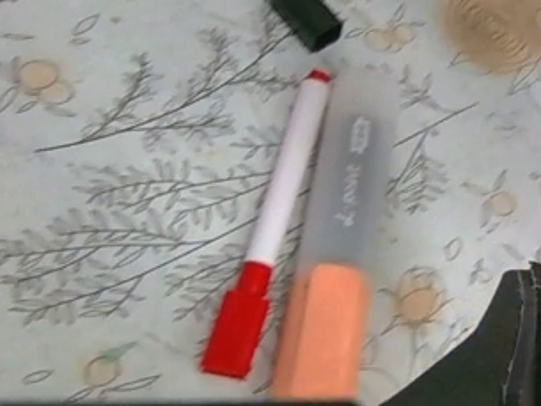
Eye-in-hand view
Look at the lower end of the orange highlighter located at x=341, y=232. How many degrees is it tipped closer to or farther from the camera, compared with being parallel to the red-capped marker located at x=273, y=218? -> Closer by 1°
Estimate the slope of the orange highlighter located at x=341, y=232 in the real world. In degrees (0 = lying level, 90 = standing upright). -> 5°
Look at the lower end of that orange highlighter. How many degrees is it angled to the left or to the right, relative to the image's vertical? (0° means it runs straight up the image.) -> Left by 9°
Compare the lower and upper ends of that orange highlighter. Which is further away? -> Upper
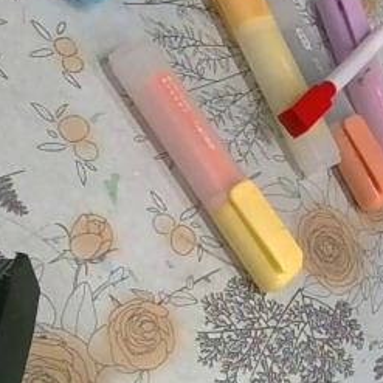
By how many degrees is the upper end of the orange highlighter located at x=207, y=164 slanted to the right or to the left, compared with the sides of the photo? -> Left by 36°
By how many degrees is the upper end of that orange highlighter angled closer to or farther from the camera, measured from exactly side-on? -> Farther by 5°
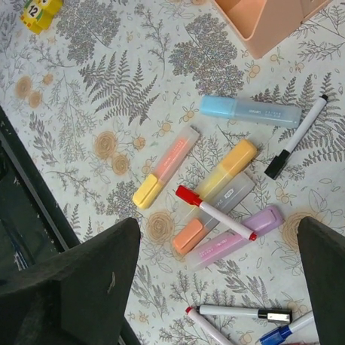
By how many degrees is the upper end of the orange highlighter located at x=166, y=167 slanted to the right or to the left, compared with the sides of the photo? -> Right by 35°
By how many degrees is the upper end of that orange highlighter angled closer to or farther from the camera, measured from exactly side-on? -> Closer by 6°
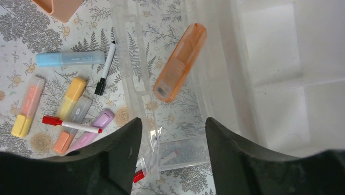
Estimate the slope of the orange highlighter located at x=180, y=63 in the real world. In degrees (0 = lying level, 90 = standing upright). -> 12°
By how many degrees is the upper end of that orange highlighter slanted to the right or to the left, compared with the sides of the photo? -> Right by 29°
